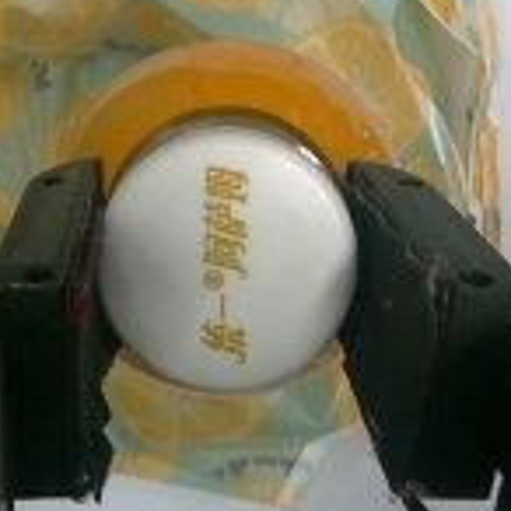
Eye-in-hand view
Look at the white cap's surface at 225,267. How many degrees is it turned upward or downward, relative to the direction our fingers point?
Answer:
Up by 9°
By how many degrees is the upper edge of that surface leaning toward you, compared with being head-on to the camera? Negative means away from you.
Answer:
13
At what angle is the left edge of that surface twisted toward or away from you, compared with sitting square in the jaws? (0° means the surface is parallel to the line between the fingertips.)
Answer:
Away by 6°
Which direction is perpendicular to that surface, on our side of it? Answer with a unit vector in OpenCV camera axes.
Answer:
[0.02, 0.21, -0.98]
